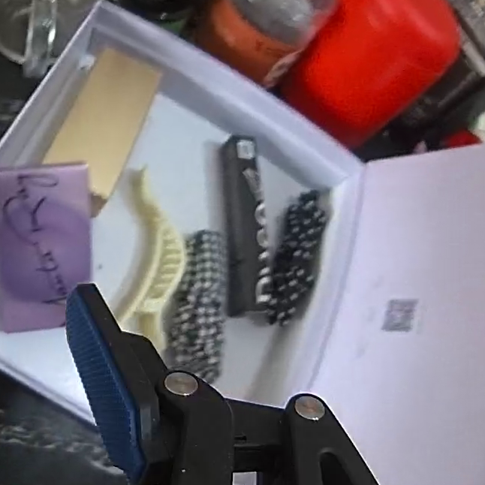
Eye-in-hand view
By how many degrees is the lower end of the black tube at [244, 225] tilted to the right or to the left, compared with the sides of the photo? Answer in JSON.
{"direction": "right", "degrees": 5}
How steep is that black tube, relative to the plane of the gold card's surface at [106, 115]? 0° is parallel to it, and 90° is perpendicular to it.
1°
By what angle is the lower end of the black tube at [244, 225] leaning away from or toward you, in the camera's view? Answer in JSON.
{"direction": "toward", "degrees": 18}
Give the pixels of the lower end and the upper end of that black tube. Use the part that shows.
[248, 315] and [233, 135]
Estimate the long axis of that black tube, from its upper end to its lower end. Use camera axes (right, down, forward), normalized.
[0.09, 0.96, -0.26]
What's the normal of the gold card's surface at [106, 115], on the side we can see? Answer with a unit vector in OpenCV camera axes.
[0.48, -0.26, -0.84]
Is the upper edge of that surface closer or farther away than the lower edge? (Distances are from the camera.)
farther away
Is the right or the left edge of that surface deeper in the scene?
right
